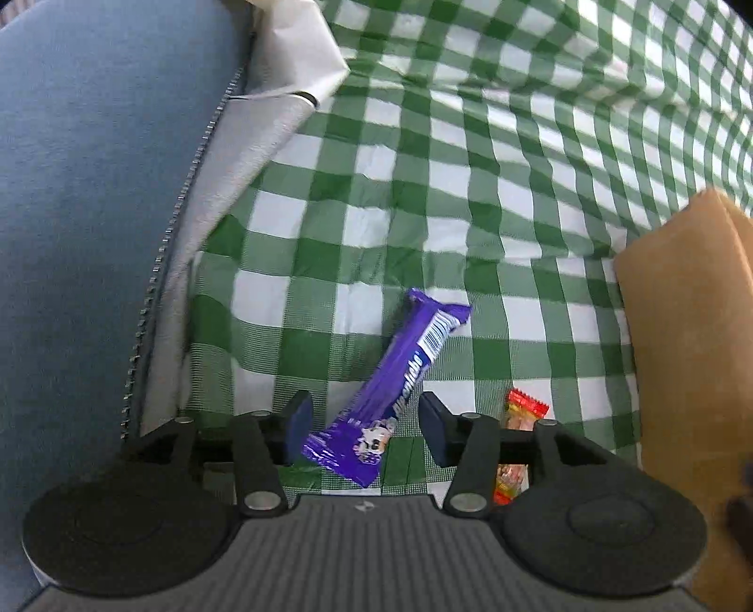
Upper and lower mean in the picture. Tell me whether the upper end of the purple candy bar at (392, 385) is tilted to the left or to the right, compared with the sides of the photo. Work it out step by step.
Ends: upper (448, 292); lower (332, 476)
Result: Right.
